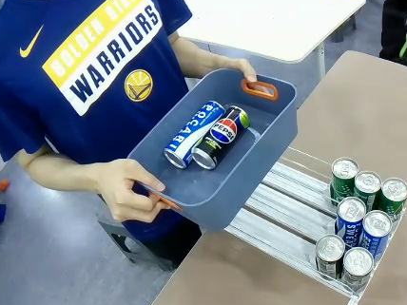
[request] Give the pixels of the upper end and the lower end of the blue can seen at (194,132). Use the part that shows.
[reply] (217,102) and (171,163)
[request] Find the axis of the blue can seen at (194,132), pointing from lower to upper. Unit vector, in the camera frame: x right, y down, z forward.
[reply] (0.56, -0.77, 0.31)
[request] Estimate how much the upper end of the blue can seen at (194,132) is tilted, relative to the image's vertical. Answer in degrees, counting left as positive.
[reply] -38
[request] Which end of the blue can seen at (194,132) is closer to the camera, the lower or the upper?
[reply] Lower.
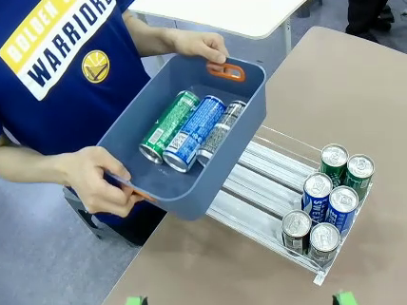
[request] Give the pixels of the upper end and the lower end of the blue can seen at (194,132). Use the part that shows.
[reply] (217,98) and (171,167)
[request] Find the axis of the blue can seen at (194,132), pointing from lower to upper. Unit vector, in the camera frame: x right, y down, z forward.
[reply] (0.48, -0.78, 0.41)
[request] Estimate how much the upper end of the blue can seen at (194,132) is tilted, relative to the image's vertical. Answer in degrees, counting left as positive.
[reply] -33
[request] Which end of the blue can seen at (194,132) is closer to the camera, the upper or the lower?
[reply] Lower.
